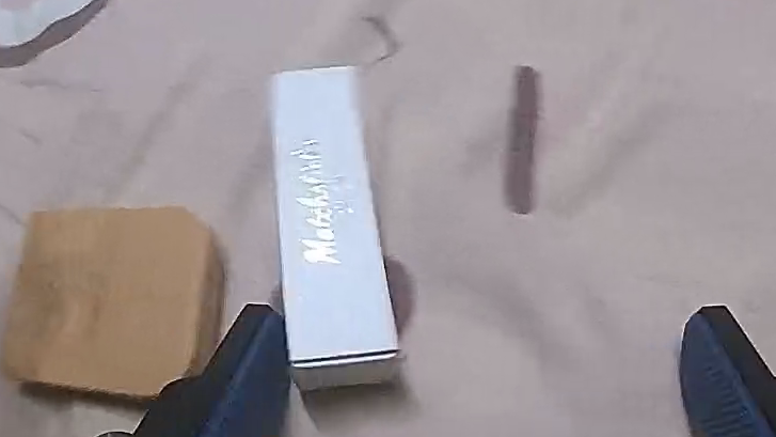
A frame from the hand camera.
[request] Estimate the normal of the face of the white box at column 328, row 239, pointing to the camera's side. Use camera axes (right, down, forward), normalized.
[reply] (-0.09, -0.46, -0.89)
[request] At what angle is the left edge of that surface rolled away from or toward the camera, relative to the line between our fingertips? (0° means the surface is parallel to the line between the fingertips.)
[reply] 2 deg toward
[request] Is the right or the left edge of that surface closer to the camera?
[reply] right
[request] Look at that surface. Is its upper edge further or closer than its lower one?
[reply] further
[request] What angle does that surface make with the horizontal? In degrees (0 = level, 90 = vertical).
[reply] 5 deg
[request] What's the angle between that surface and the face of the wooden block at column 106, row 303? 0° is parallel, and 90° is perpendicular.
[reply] 6 deg
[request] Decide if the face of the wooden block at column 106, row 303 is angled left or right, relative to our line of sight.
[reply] left
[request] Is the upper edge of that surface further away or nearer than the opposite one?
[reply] further away
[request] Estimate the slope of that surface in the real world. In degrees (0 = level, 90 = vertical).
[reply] 4 deg
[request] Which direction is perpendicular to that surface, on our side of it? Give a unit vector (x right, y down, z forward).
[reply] (-0.18, -0.41, -0.89)
